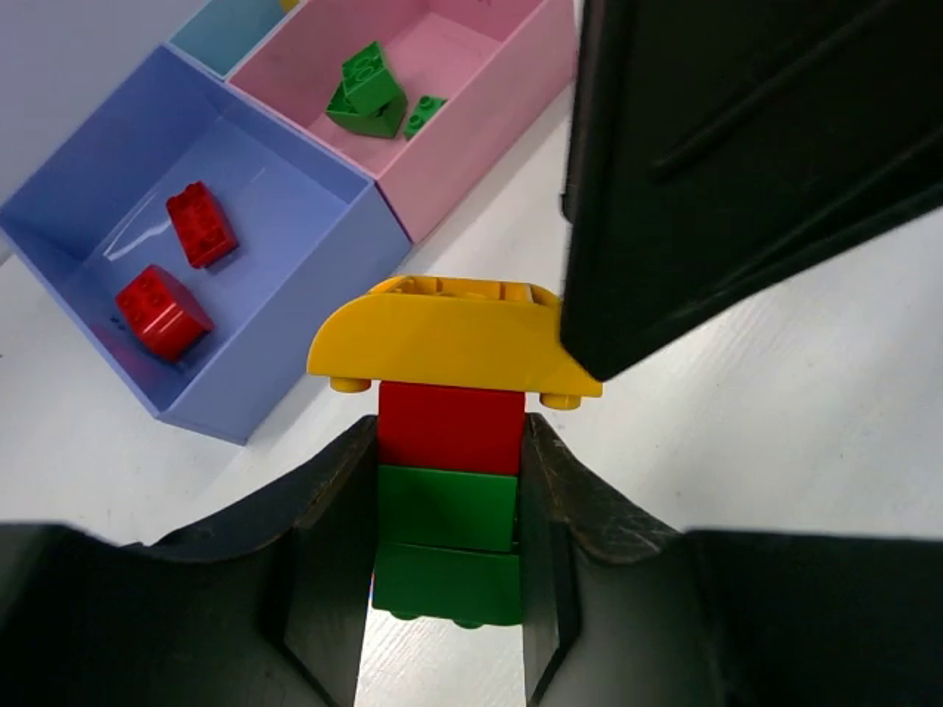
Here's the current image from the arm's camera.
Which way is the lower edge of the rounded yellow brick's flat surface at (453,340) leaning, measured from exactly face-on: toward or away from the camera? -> away
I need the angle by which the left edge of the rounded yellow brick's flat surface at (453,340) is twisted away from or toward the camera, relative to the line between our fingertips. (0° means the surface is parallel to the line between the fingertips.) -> 4° away
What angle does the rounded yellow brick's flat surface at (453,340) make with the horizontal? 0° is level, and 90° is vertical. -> 34°
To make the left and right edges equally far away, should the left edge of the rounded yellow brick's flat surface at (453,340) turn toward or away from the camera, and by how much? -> turn it 6° toward the camera
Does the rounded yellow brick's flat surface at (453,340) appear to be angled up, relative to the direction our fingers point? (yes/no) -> yes
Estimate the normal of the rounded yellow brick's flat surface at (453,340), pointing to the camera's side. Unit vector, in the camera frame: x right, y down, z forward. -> [-0.07, 0.23, -0.97]
